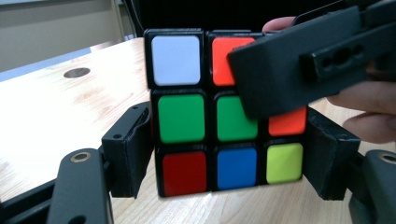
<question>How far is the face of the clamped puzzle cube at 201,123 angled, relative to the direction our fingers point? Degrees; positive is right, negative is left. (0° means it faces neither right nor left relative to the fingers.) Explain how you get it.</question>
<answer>Normal (right, down, forward): [0.12, 0.21, -0.97]
Fingers: [0.00, -0.30, 0.95]
Result: 7</answer>
